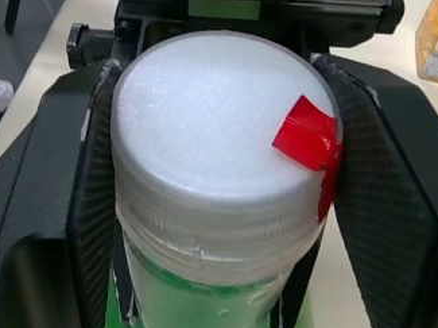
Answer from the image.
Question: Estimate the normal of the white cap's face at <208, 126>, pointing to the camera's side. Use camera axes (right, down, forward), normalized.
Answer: x=0.05, y=-0.55, z=-0.83

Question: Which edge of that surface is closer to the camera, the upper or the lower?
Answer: Lower

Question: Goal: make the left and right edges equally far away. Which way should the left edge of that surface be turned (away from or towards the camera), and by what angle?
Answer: Turn it 2° away from the camera

